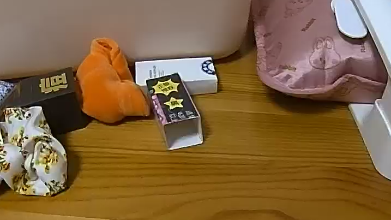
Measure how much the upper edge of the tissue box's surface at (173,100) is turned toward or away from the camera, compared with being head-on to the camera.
52° away
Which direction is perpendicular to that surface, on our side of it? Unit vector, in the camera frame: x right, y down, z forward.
x=-0.02, y=-0.77, z=-0.63
